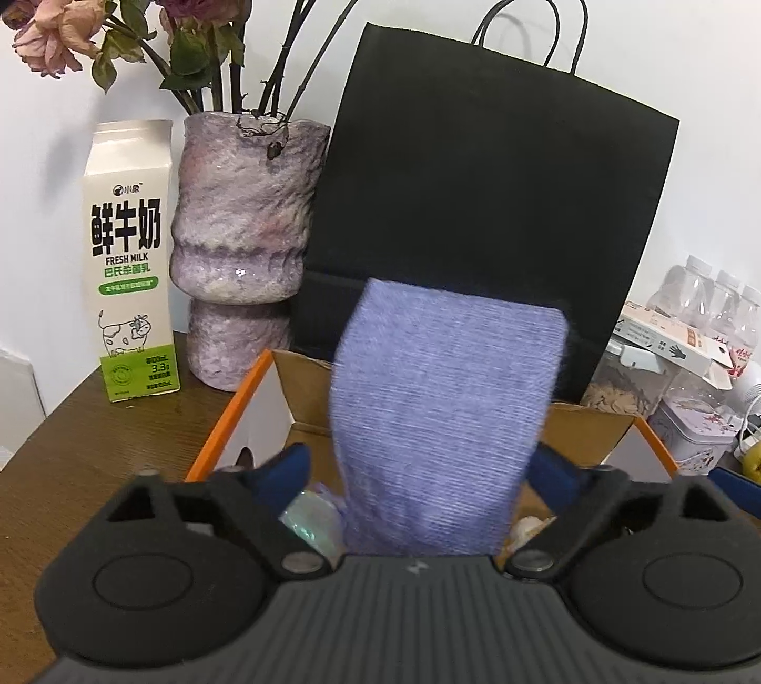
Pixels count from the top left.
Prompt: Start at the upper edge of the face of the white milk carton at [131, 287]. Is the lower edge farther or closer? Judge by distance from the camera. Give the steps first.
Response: Normal (right, down, forward): [0.54, 0.46, -0.71]
Result: Farther.

